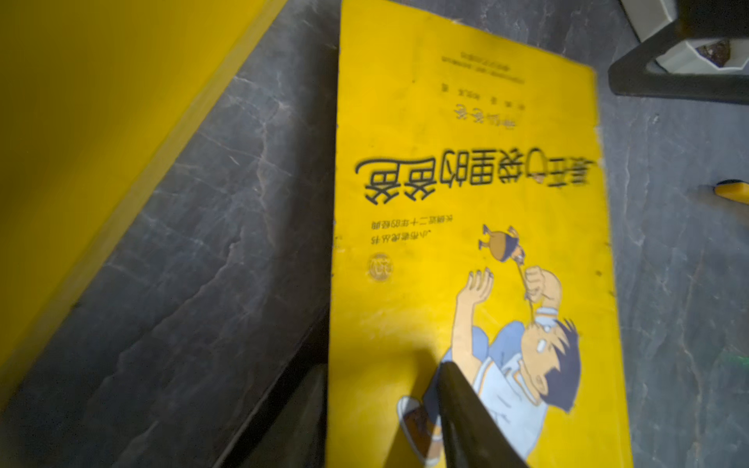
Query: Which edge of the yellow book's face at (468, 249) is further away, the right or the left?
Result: right
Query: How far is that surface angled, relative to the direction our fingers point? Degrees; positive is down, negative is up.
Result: -35
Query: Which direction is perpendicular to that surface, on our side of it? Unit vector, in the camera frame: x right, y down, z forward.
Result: (0.30, -0.13, -0.95)
